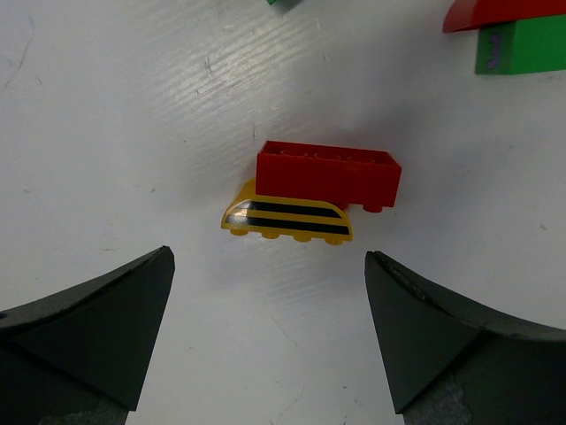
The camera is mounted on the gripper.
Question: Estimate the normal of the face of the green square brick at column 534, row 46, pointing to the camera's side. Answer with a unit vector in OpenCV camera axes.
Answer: [-0.10, 0.41, -0.91]

